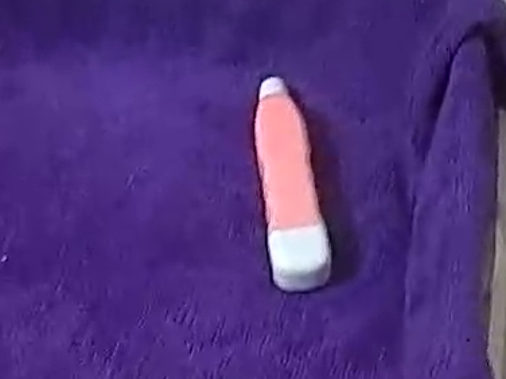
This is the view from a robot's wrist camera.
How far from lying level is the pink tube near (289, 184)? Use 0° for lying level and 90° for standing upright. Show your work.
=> Ends: lower (305, 292); upper (272, 76)
Axis, upper to lower (right, down, forward): (0.07, 0.68, -0.73)
Up: (-0.10, -0.71, -0.70)
Result: 1 deg
